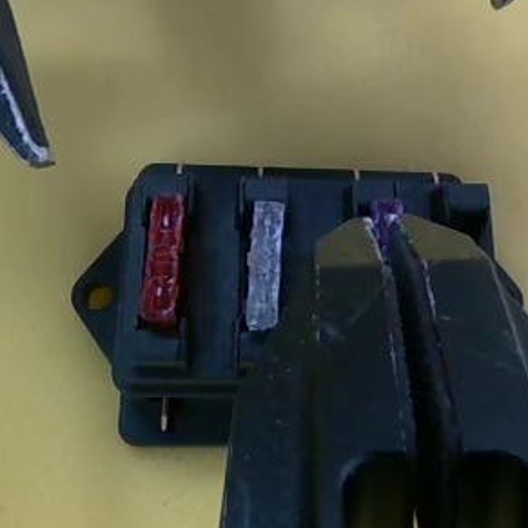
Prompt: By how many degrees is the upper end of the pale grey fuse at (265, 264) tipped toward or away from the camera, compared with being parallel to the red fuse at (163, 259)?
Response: Toward by 1°

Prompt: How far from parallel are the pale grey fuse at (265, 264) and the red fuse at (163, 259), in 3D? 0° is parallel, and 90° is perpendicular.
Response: 1°

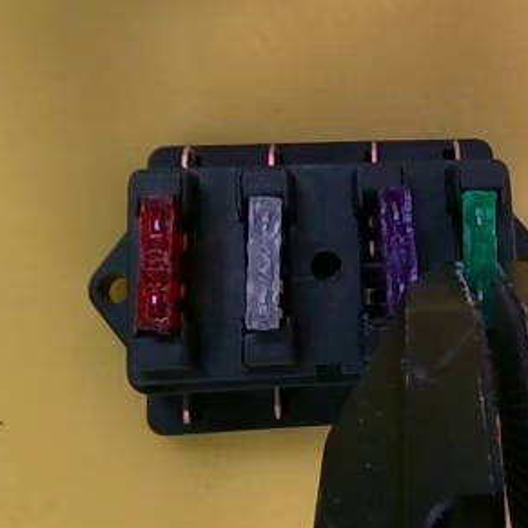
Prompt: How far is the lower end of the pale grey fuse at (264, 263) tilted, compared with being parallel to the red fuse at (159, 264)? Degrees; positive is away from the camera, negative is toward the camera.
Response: -1

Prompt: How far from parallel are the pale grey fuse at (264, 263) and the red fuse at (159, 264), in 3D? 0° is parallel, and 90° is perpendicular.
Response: 2°

